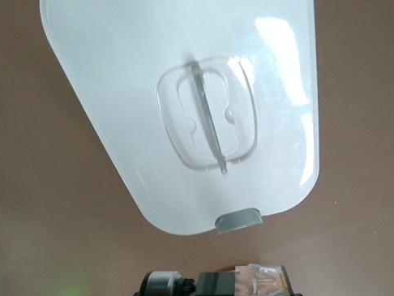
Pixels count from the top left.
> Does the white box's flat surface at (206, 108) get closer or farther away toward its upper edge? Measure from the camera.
closer
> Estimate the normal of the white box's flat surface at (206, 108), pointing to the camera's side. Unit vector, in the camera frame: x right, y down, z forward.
x=0.05, y=0.49, z=-0.87
